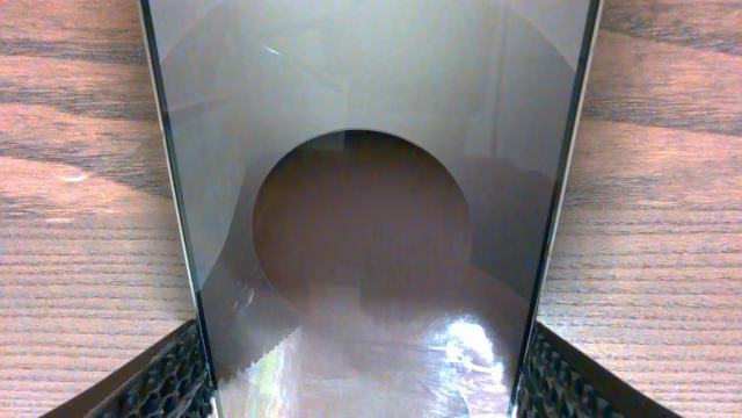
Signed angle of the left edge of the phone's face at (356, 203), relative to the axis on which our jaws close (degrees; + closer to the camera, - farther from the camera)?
-1
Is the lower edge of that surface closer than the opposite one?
No
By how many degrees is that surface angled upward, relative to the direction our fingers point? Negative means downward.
5
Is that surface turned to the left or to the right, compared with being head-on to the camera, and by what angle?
4 degrees to the left
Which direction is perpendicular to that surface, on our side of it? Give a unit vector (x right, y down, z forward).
[-0.02, 0.35, -0.94]
